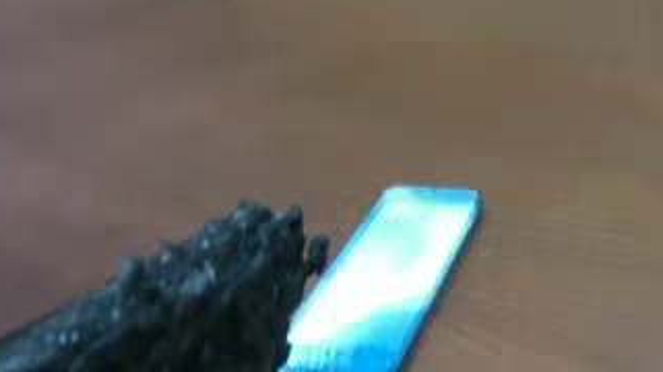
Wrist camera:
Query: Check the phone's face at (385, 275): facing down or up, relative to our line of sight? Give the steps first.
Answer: Normal (right, down, forward): x=-0.24, y=-0.82, z=-0.52
Result: Up
